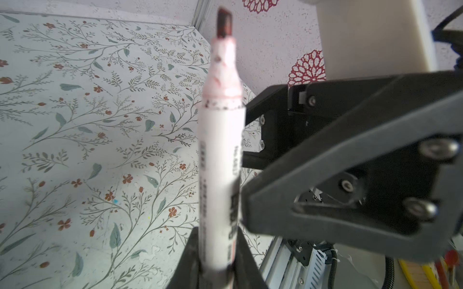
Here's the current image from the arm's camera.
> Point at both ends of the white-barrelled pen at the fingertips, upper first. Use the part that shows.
222,7 and 216,288
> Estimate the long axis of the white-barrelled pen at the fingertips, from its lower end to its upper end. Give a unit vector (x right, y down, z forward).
[0.04, -0.98, -0.21]
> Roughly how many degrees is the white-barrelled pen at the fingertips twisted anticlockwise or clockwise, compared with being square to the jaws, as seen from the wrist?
clockwise by 1 deg
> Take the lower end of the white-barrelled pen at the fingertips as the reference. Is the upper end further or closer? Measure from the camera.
closer
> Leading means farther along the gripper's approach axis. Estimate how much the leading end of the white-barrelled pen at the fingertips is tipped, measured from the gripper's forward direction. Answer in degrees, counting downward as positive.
-75
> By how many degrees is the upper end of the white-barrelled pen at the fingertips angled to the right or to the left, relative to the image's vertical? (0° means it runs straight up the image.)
to the right by 1 deg
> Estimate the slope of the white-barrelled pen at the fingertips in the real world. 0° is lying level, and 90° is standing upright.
42 deg
